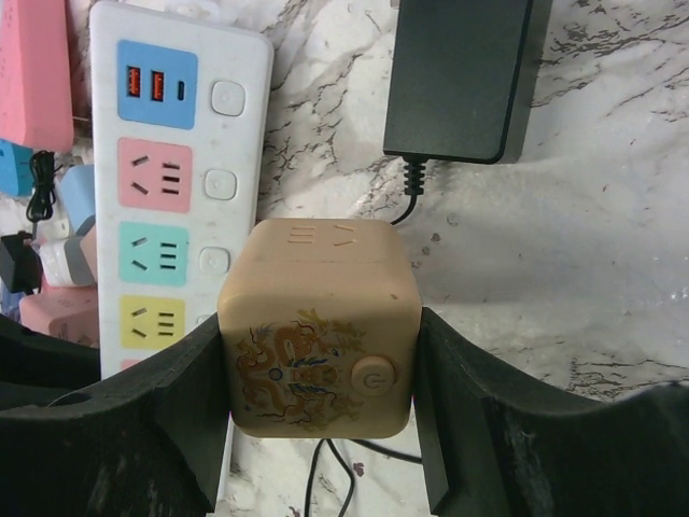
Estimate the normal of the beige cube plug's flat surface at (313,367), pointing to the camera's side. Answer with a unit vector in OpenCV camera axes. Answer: (0.00, 0.38, -0.93)
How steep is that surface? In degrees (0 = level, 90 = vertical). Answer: 36 degrees.
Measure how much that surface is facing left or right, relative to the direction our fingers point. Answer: 1 degree right.
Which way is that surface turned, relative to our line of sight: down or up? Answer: Down.
